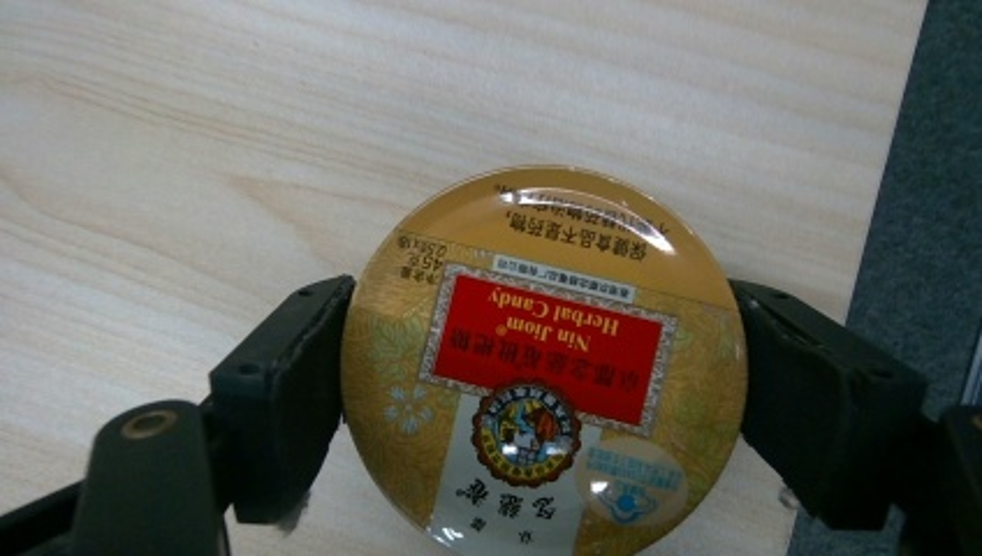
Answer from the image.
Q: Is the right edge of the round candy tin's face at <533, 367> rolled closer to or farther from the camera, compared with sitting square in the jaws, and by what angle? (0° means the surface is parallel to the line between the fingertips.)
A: 2 deg closer
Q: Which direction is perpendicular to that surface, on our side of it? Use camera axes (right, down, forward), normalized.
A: (-0.03, -0.05, -1.00)
